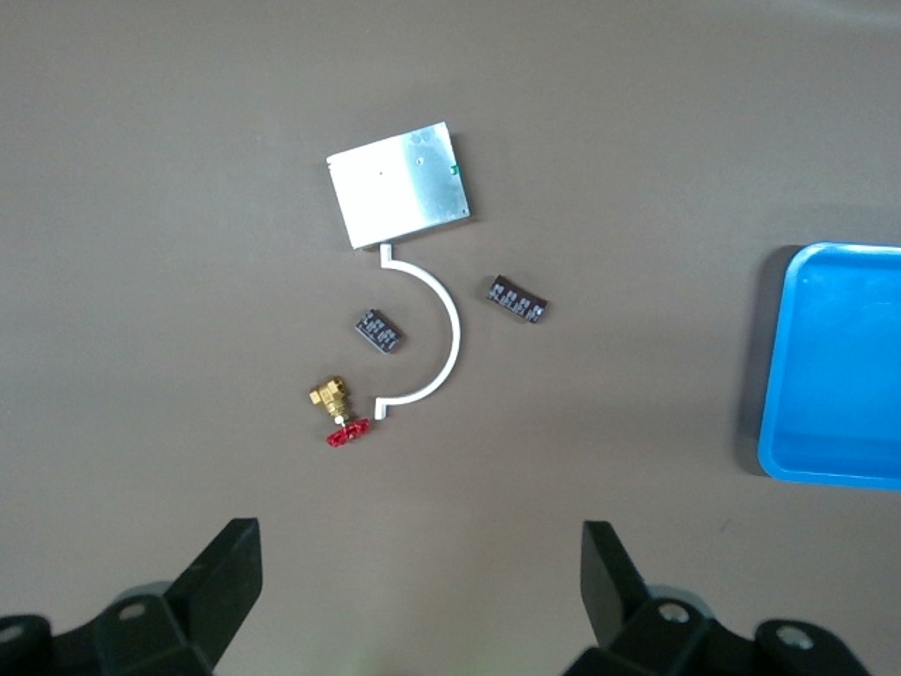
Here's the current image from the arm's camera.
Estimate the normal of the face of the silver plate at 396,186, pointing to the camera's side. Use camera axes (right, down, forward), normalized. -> x=-0.03, y=0.17, z=-0.99
